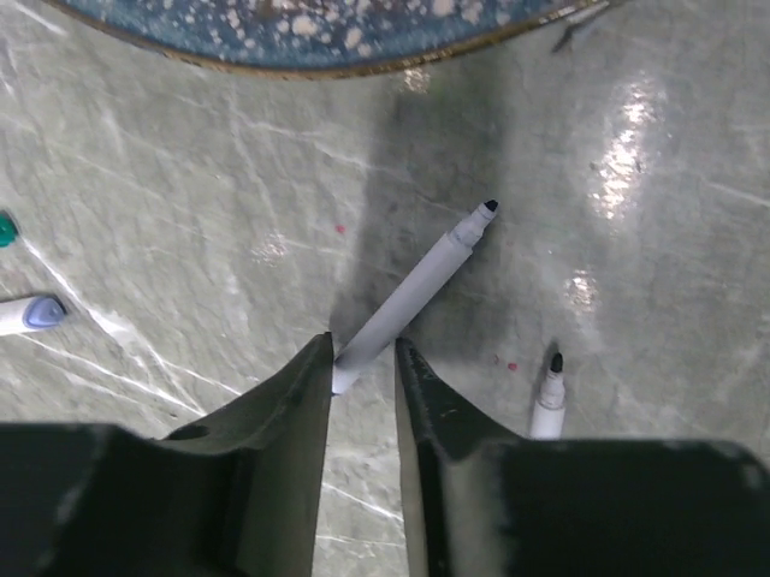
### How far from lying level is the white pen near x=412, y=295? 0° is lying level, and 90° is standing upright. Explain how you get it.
Ends: upper x=496, y=201; lower x=329, y=388
Axis, lower to upper (right, down, forward): [0.58, -0.69, -0.43]
Up: [-0.23, 0.47, -0.85]
Result: 5 deg

